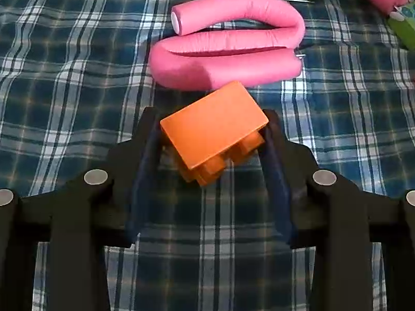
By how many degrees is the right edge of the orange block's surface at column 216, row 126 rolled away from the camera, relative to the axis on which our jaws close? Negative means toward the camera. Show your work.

Normal (right, down, forward): (0.06, -0.26, -0.96)
Line between the fingertips: (1.00, 0.00, 0.01)
Result: 3

